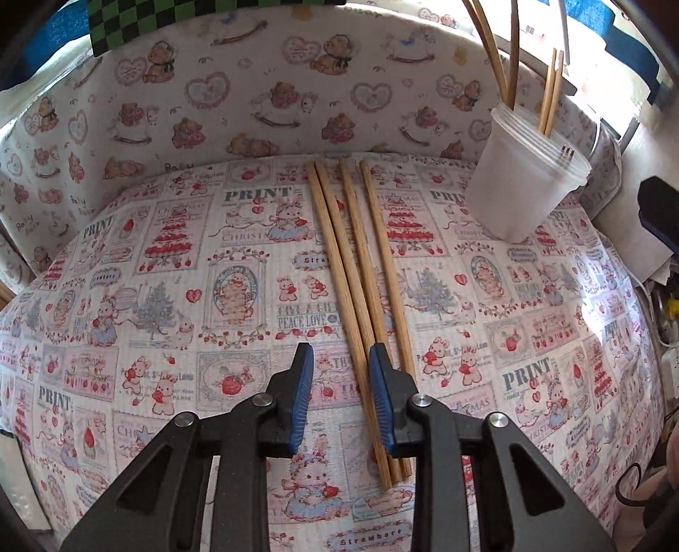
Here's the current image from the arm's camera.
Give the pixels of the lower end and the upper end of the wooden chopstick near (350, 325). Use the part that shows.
(388, 488) and (310, 160)
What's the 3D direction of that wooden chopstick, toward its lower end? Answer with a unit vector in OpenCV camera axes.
x=0.21, y=0.86, z=-0.47
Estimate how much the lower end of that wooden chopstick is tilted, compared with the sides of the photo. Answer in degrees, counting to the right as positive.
13
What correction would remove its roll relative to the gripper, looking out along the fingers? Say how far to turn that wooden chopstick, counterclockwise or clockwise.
turn it clockwise by 16°
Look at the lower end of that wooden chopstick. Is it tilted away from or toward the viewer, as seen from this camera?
toward the viewer
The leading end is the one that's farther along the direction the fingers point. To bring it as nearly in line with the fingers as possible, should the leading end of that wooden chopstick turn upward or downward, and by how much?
turn it downward by 47°
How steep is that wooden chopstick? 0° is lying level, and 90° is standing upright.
2°
